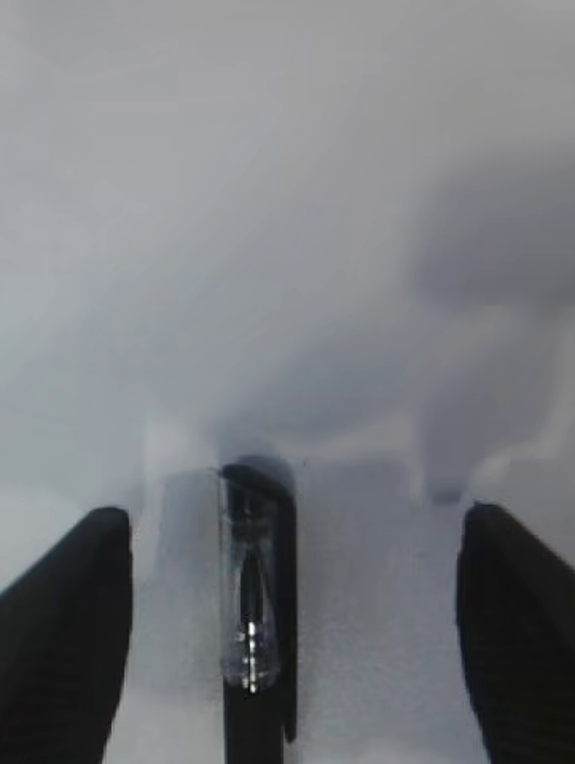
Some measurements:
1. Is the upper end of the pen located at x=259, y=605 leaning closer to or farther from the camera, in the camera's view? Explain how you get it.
Ends: upper x=257, y=464; lower x=261, y=763
Axis, lower to upper (right, down, forward): x=-0.01, y=-0.99, z=-0.14
Result: Closer.
